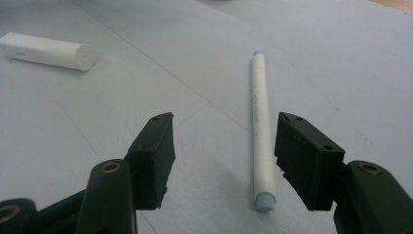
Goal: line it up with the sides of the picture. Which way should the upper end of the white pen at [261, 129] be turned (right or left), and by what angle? Turn it right by 3 deg
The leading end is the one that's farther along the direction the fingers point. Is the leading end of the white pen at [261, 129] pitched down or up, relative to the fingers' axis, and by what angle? Up by 33 deg
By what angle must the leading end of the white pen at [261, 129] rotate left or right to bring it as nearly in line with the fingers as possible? Turn it left by 8 deg
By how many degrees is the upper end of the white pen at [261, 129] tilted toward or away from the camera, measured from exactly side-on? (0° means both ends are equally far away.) Away from the camera by 41 deg
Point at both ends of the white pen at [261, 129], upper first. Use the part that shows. [257, 51] and [266, 211]
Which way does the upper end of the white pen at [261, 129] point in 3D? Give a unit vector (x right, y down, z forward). x=0.12, y=-0.78, z=0.62
